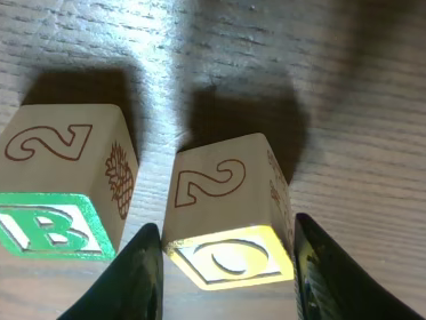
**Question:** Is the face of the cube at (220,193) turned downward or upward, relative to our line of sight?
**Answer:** Up

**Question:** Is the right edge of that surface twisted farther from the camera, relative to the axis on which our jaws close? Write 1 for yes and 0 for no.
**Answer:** 0

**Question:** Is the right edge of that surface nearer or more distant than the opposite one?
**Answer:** Nearer

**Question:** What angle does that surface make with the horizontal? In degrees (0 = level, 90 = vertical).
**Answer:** 87°

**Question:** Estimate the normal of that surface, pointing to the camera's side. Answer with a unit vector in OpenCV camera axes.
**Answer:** [-0.29, -0.67, -0.68]

